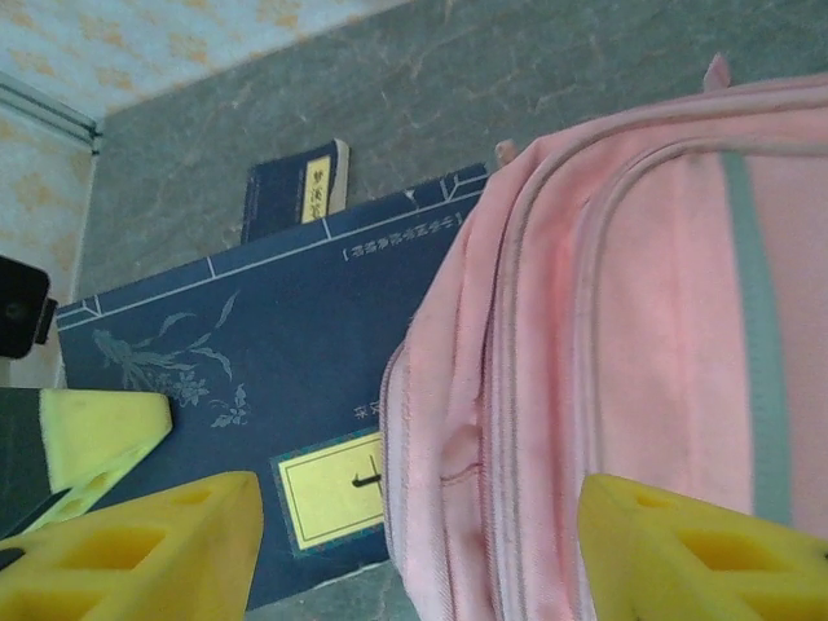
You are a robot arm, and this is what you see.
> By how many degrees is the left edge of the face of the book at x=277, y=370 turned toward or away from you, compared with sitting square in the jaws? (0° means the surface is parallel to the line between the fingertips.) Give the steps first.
Normal (right, down, forward): (-0.10, -0.22, -0.97)
Line between the fingertips: (1.00, 0.00, -0.01)
Result: Away by 5 degrees
